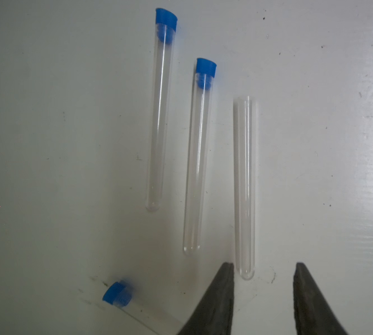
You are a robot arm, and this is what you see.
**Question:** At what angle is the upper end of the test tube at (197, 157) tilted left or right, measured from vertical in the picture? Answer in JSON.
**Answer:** {"direction": "right", "degrees": 4}

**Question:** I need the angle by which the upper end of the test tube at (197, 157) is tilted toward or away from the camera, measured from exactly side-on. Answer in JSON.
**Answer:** {"direction": "toward", "degrees": 5}

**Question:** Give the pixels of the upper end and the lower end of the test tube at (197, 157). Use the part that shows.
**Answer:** (203, 58) and (190, 255)

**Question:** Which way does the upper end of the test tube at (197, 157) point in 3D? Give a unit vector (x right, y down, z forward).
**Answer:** (0.06, -0.99, -0.12)

